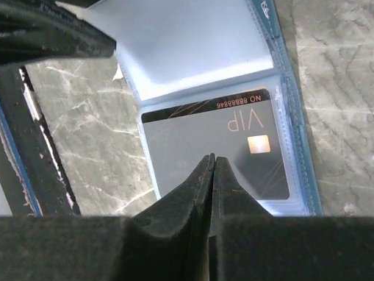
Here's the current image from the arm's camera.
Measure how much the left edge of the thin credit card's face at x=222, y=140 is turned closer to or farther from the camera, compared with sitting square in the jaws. 31 degrees farther
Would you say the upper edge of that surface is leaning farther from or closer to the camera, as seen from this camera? Closer
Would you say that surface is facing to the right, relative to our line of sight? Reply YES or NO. NO
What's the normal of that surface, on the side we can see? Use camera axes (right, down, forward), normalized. x=-0.61, y=0.24, z=-0.75
